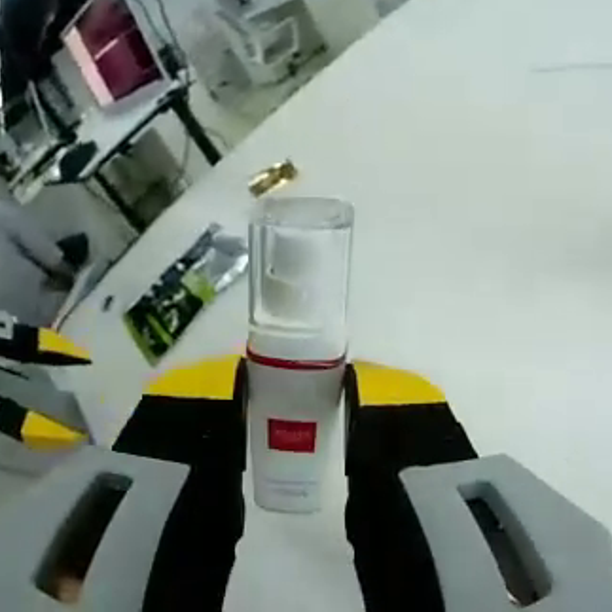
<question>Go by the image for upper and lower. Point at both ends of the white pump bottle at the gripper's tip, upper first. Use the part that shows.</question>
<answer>(301, 196) and (285, 511)</answer>
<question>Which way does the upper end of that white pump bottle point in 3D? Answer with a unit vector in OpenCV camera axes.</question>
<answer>(0.05, -0.90, -0.43)</answer>
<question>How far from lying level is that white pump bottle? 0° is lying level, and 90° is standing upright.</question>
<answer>54°</answer>
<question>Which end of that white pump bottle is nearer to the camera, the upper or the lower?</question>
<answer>The upper end</answer>
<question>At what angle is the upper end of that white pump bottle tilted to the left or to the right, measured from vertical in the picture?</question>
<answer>To the right by 3°</answer>
